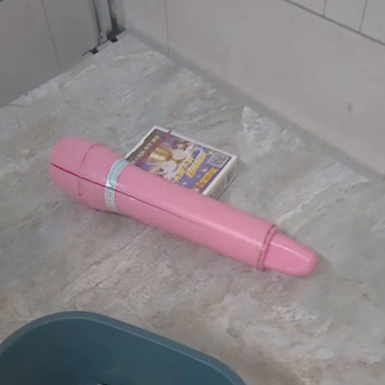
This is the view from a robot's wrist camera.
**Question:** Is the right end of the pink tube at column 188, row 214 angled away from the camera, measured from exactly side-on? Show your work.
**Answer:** Ends: right column 314, row 268; left column 51, row 157
Axis, left to right (right, down, forward): (0.87, 0.30, -0.38)
Result: Nope.

